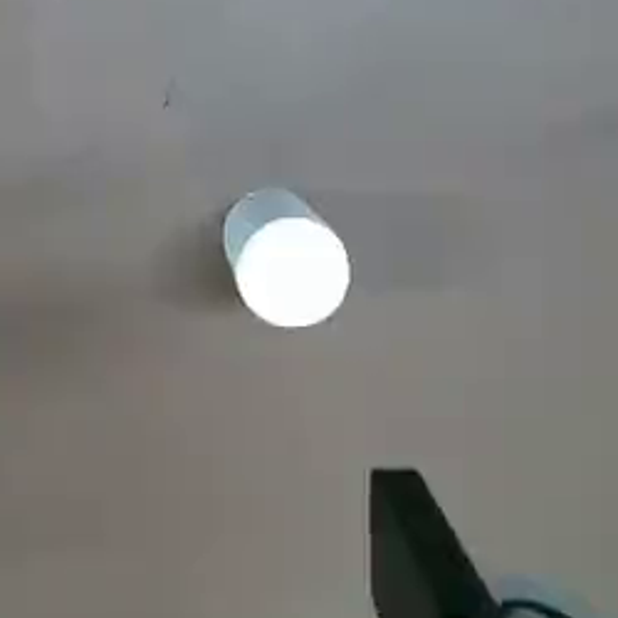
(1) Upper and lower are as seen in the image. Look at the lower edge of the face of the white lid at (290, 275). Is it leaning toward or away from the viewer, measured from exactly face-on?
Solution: away
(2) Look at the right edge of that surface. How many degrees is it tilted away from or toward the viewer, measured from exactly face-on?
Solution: away by 1 degree
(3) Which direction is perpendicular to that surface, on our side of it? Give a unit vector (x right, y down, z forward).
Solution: (0.04, 0.26, -0.97)
